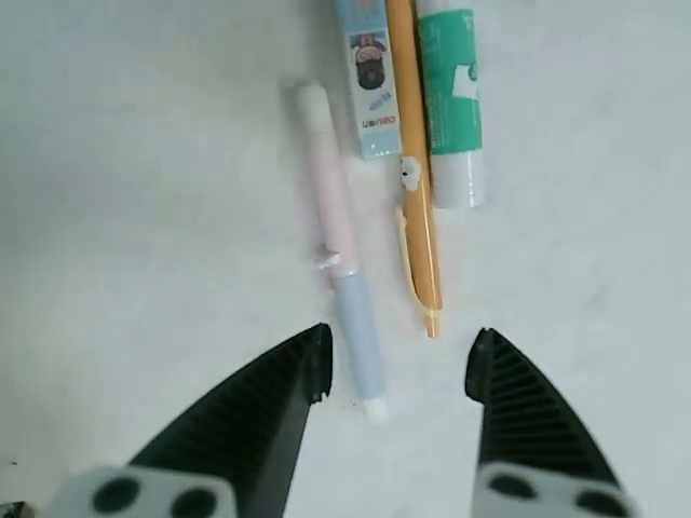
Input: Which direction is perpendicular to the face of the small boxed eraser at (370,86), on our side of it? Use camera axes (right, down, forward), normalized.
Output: [0.07, 0.22, -0.97]
